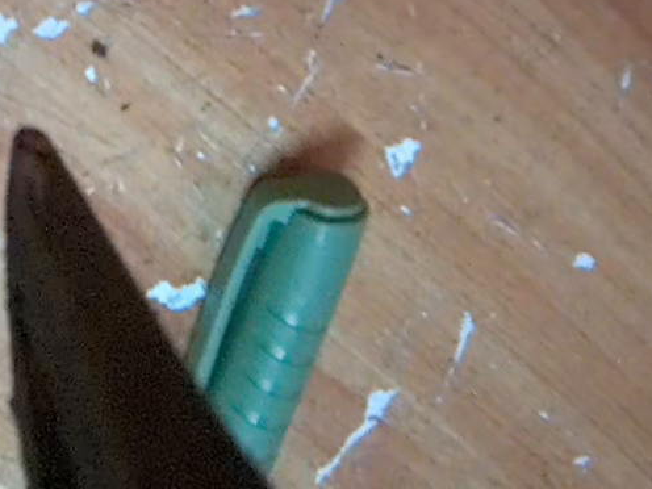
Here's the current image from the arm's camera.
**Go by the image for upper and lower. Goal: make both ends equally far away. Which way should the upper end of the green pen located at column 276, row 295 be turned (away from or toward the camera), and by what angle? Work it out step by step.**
Ends: upper column 329, row 167; lower column 219, row 433
Axis, lower to upper (right, down, forward): (0.43, -0.78, -0.46)
Result: turn it 31° away from the camera

